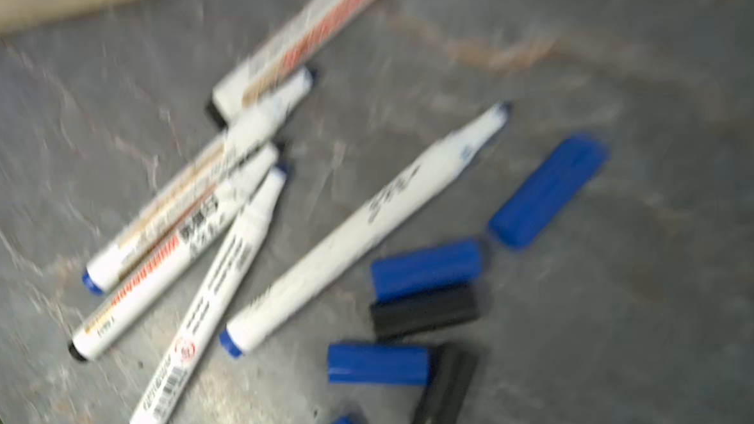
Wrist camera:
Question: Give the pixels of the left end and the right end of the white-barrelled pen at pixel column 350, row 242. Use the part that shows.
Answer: column 225, row 348 and column 509, row 106

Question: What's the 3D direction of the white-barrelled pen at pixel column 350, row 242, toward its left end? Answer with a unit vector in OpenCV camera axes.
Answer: [-0.77, 0.63, -0.11]

